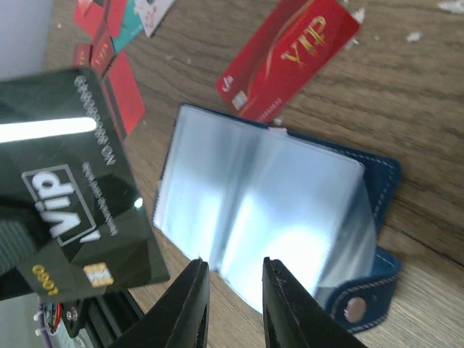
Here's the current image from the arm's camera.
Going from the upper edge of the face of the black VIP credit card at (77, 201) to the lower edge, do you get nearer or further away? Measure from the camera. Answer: Further away
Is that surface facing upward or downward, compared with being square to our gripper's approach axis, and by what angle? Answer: 1 deg downward
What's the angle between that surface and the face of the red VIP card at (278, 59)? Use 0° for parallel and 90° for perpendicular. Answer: 58 deg
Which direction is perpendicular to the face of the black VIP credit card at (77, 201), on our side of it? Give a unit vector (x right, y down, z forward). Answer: [0.19, 0.44, -0.88]
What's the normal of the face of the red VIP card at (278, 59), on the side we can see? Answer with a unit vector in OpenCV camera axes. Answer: [-0.65, -0.04, -0.76]
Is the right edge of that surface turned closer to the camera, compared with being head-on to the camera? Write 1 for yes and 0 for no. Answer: 1
